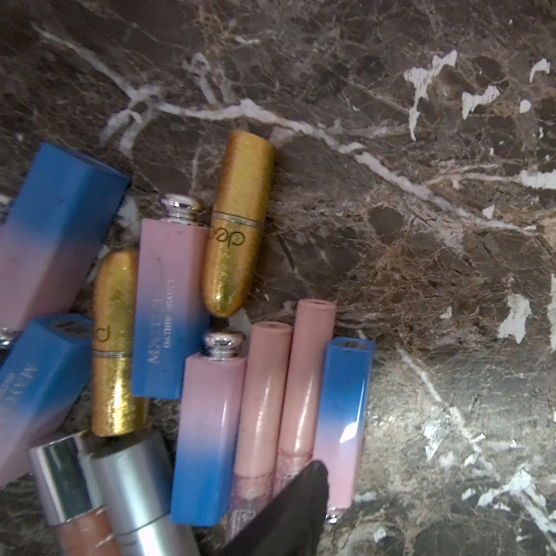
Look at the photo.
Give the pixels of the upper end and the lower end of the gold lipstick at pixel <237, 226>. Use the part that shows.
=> <255, 135> and <219, 317>
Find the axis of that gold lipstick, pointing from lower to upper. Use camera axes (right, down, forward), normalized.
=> (0.20, -0.97, -0.13)
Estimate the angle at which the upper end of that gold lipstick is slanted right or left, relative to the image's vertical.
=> right by 11 degrees
